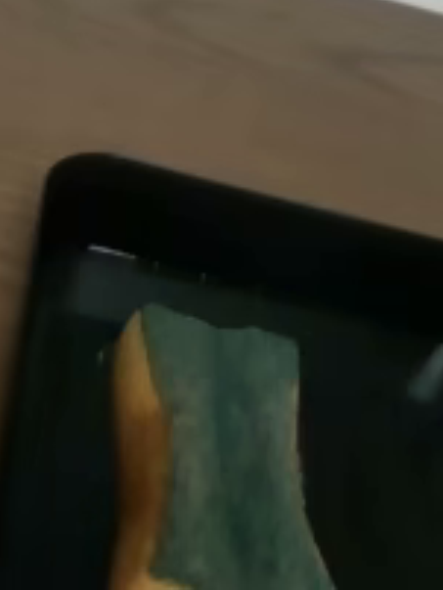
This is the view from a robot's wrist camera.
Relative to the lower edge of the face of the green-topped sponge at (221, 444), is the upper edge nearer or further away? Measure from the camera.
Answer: further away
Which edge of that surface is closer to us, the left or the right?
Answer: left
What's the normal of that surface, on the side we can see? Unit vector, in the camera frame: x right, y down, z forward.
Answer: x=0.36, y=-0.67, z=-0.64
